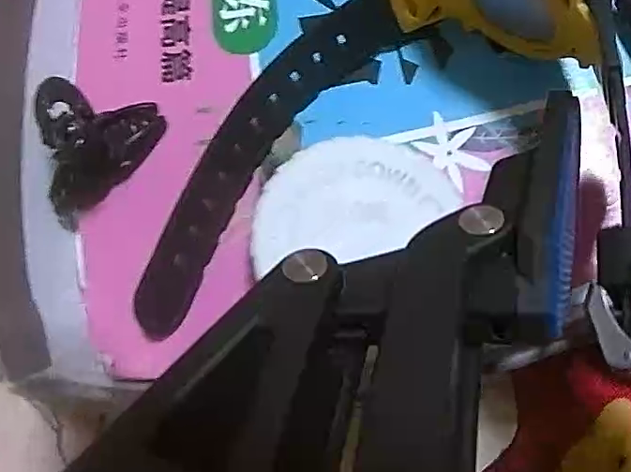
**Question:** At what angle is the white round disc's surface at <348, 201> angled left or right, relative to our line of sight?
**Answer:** 6 deg left

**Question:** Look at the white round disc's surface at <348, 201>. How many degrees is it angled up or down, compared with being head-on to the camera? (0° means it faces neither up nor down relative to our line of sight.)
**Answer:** 12 deg up

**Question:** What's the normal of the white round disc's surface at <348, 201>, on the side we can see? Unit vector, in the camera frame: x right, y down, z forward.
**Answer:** x=-0.16, y=-0.15, z=-0.98

